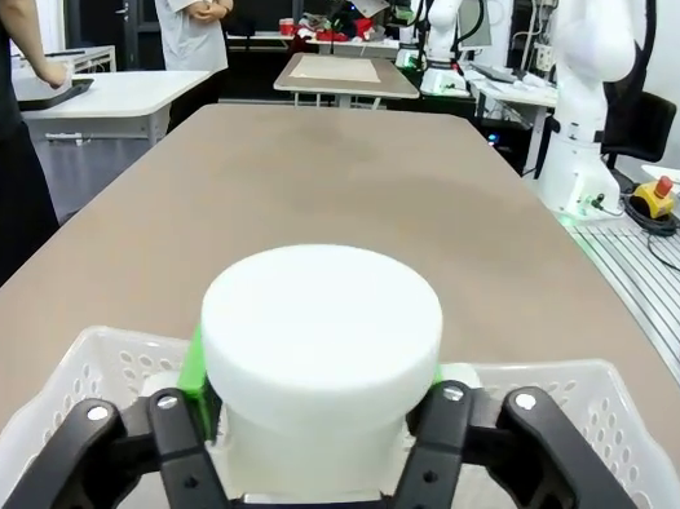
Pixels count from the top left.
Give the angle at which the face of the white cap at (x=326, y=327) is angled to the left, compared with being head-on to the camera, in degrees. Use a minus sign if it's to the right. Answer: -3
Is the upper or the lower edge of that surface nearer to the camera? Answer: lower
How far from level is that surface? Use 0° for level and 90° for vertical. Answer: 4°
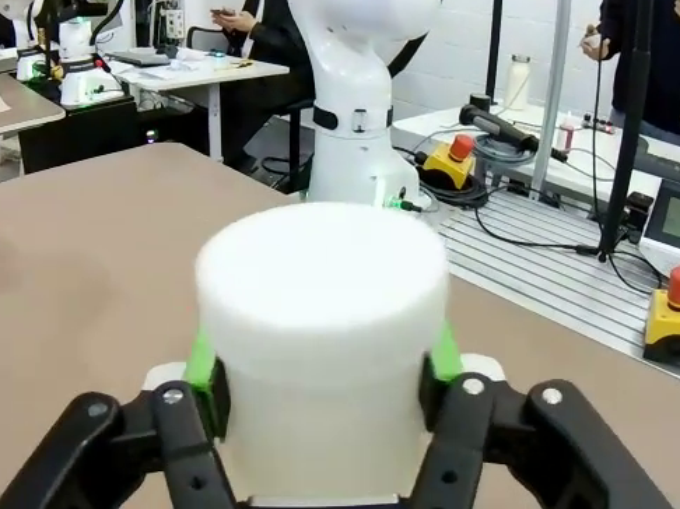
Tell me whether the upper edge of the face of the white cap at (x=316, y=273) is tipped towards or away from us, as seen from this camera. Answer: away
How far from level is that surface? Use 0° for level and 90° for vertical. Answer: 2°
